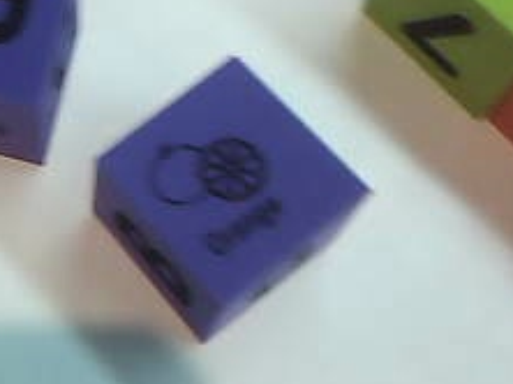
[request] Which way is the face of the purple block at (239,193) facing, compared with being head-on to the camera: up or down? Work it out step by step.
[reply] Normal (right, down, forward): (0.13, -0.27, -0.95)
Result: up
